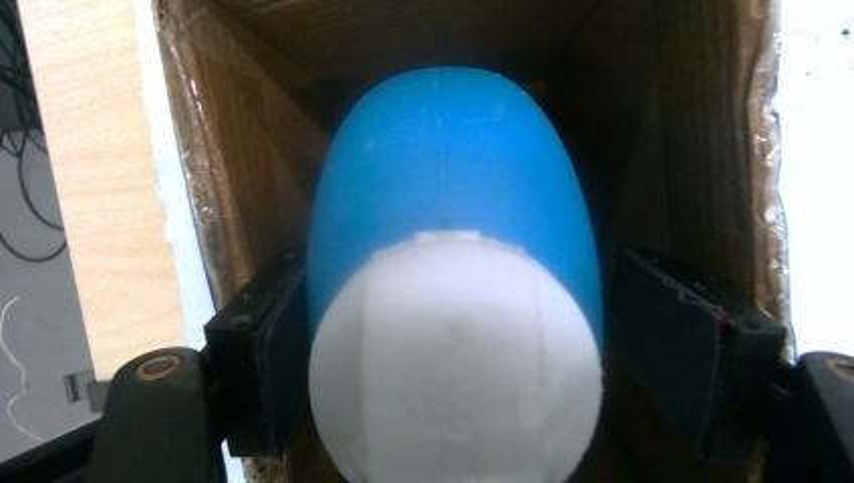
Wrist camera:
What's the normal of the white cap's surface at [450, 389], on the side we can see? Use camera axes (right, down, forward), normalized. x=-0.03, y=0.05, z=-1.00
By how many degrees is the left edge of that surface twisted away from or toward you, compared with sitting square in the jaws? 2 deg away.
